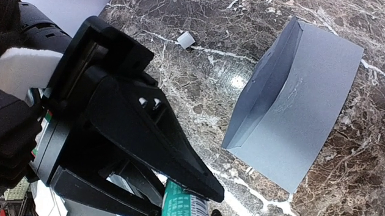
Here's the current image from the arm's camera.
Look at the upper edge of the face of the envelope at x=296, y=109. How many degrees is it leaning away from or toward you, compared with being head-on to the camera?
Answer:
Away from me by 12 deg.
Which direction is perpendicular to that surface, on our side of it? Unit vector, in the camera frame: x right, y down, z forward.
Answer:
x=-0.46, y=-0.22, z=-0.86
